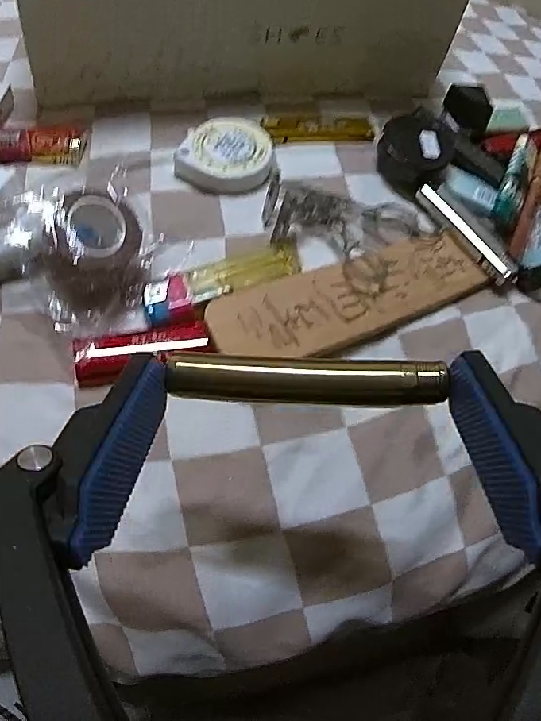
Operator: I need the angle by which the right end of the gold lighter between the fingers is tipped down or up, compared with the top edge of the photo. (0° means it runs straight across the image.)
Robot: down by 2 degrees
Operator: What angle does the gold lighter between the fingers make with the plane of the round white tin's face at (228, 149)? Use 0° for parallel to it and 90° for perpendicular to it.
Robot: 10 degrees
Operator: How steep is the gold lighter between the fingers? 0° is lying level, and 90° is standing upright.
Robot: 10 degrees
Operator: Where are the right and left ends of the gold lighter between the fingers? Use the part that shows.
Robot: (451, 383) and (163, 373)
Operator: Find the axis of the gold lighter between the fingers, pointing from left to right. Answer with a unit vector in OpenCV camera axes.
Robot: x=1.00, y=0.05, z=-0.07
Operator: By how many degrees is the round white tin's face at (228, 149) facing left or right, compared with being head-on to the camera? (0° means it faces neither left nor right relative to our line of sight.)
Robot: right by 5 degrees
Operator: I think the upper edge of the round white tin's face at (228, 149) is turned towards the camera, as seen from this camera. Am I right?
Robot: no
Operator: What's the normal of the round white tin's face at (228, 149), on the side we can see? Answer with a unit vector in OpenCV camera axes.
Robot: x=0.12, y=-0.36, z=-0.92
